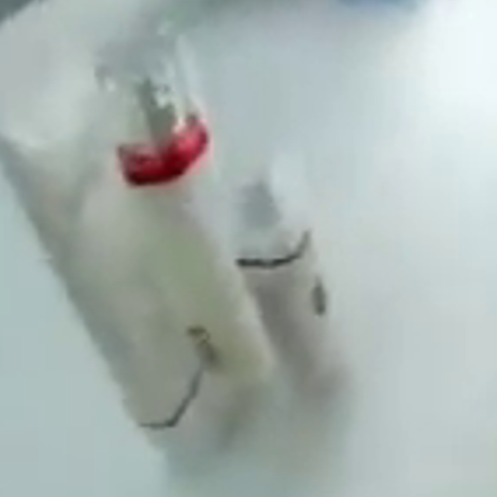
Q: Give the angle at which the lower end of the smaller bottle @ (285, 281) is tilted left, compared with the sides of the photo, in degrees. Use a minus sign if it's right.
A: -18
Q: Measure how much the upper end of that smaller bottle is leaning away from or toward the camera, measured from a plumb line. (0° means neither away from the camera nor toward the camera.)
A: 4° away from the camera
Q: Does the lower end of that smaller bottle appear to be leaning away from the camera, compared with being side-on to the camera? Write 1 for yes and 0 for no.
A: 1
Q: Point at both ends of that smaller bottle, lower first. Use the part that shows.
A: (322, 386) and (253, 175)
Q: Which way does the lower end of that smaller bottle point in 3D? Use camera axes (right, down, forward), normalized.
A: x=0.30, y=0.82, z=0.49
